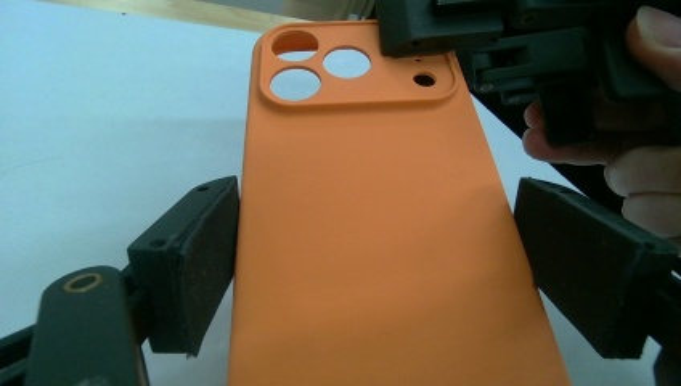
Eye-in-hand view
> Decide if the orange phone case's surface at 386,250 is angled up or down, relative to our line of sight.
up
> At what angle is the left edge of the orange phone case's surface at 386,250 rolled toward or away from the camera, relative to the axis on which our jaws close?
toward by 1°
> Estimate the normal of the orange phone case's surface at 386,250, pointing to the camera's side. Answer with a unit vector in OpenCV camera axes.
x=0.02, y=-0.47, z=-0.88
